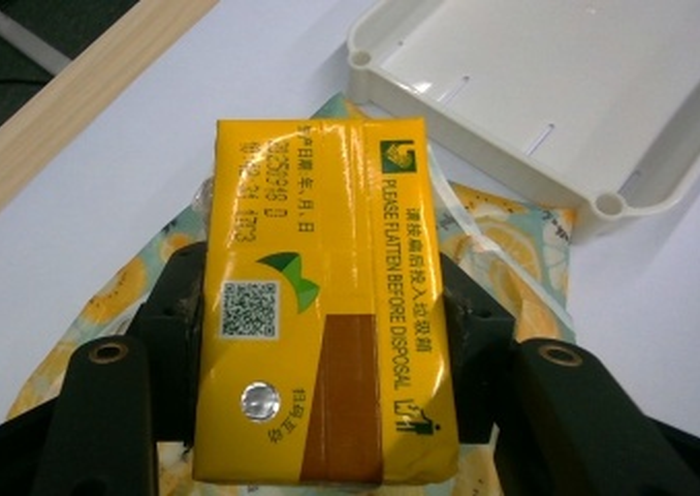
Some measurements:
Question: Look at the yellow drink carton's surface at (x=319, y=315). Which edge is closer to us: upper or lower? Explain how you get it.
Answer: Normal (right, down, forward): x=0.14, y=-0.35, z=-0.93
Result: the lower edge

